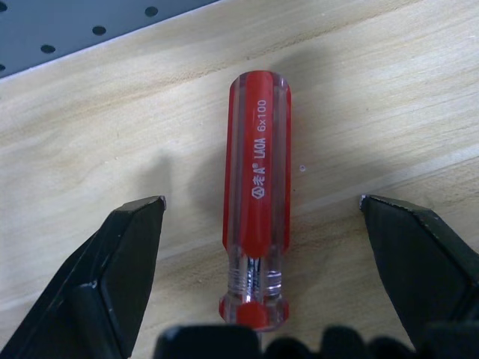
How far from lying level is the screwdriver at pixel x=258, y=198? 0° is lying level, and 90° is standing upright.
2 degrees.
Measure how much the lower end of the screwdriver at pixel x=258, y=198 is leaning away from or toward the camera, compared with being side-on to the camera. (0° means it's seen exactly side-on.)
Toward by 6 degrees.
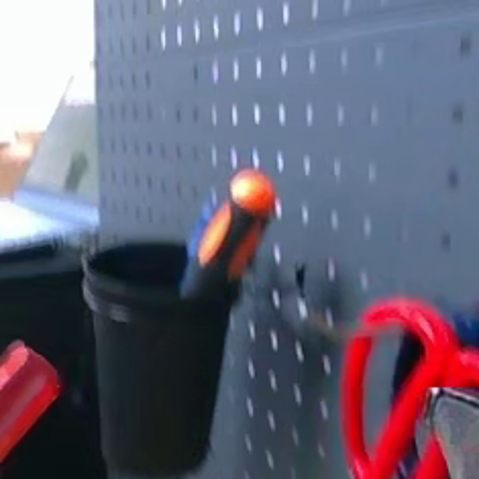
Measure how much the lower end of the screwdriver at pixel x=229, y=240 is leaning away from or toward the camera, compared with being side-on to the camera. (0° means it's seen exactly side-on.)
Away by 27 degrees.
